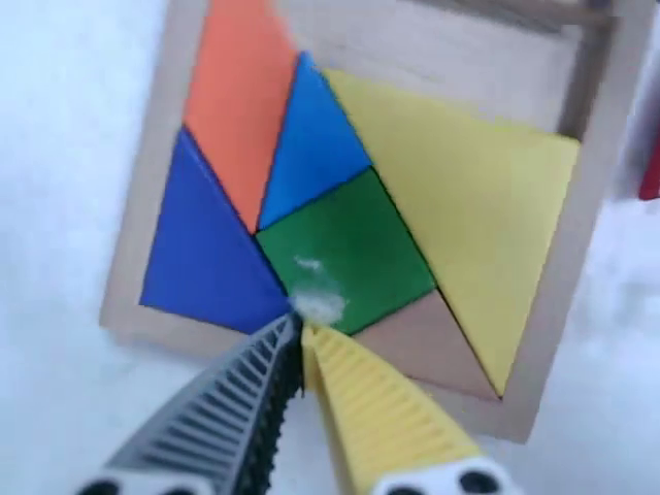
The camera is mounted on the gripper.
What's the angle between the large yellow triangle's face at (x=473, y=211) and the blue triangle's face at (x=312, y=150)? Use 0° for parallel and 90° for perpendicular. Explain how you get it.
Normal (right, down, forward): (-0.05, 0.05, -1.00)
Other normal: (-0.08, 0.04, -1.00)
Result: 2°.
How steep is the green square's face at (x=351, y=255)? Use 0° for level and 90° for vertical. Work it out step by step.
Normal (right, down, forward): (-0.06, 0.07, -1.00)
Up: (-0.07, 0.06, -1.00)
Result: 1°.
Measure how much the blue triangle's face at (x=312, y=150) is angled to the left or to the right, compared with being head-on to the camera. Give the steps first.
Normal (right, down, forward): (-0.08, 0.04, -1.00)
Result: Left by 7°.
